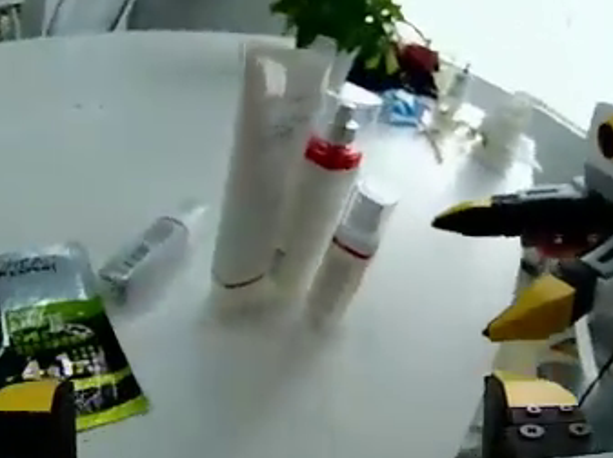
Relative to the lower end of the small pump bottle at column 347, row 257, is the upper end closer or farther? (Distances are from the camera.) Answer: closer
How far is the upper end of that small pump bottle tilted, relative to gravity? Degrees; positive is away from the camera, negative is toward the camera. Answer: 1
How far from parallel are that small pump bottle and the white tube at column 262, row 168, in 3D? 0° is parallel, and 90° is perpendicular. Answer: 2 deg
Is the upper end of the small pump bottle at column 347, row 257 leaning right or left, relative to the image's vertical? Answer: right
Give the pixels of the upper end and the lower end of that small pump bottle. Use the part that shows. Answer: column 378, row 189 and column 314, row 325
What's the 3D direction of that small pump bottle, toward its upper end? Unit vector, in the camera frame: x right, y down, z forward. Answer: x=0.29, y=-0.79, z=-0.54
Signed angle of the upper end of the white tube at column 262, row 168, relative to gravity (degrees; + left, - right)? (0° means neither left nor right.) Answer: 2
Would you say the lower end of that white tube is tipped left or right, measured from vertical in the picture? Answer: left
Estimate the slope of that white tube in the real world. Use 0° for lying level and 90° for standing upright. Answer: 87 deg
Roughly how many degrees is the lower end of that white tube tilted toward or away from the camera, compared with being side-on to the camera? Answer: away by 28 deg
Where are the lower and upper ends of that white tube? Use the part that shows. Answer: column 234, row 290 and column 291, row 46
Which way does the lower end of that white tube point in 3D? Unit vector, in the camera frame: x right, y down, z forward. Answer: x=-0.27, y=0.81, z=0.52
